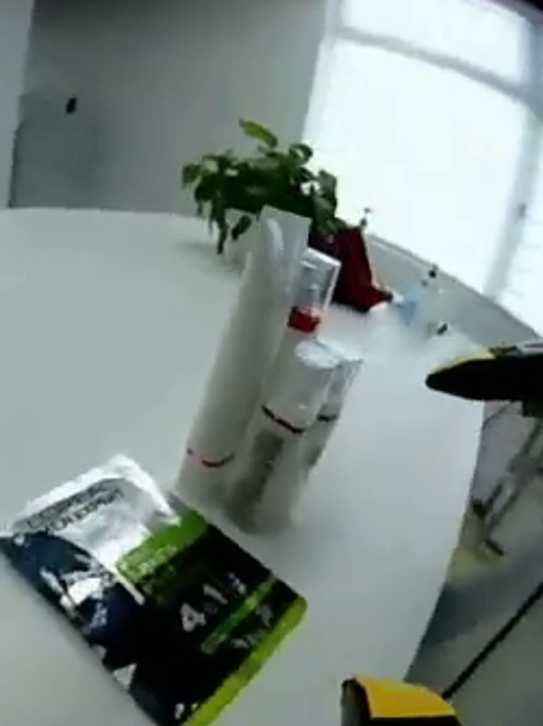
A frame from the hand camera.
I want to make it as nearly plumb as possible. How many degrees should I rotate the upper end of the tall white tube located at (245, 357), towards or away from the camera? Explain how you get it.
Ends: upper (291, 213); lower (189, 499)
Axis, lower to upper (right, down, forward): x=0.36, y=-0.88, z=-0.31
Up: x=0.35, y=-0.87, z=-0.35
Result: Turn it 2 degrees towards the camera
